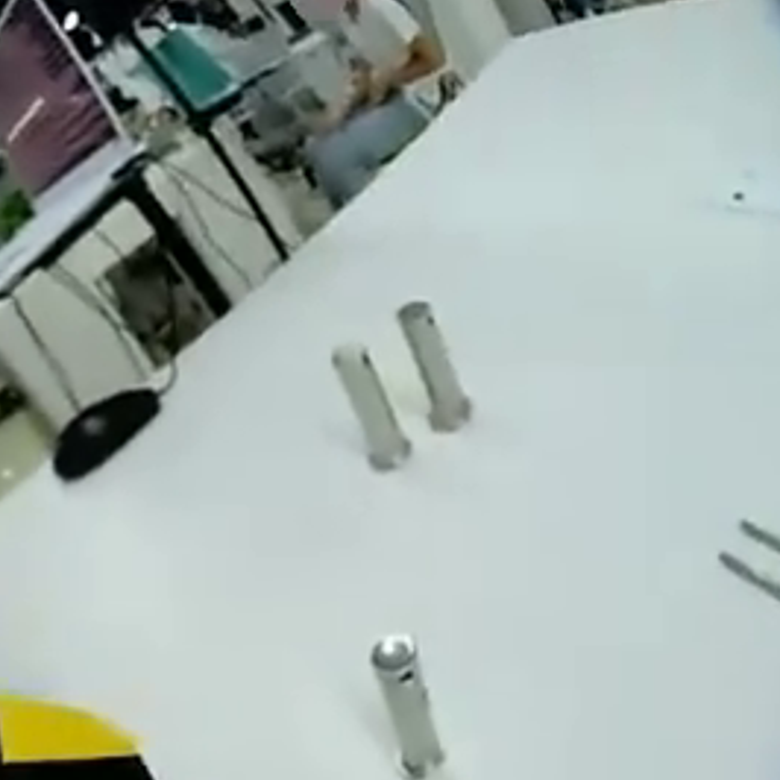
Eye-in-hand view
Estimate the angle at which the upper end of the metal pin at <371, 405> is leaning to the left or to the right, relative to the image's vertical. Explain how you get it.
Ends: upper <344, 345>; lower <394, 467>
Result: to the left by 22°
